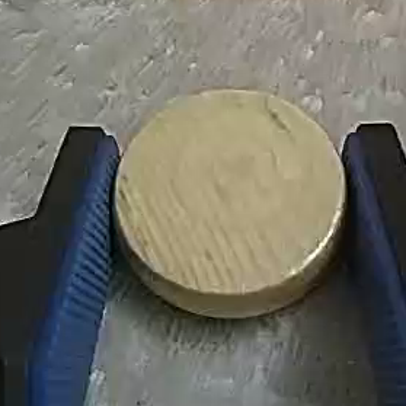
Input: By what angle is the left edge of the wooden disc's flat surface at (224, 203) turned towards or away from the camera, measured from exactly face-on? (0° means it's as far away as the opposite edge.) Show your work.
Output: Normal (right, down, forward): (-0.07, -0.33, -0.94)
Result: away by 3 deg
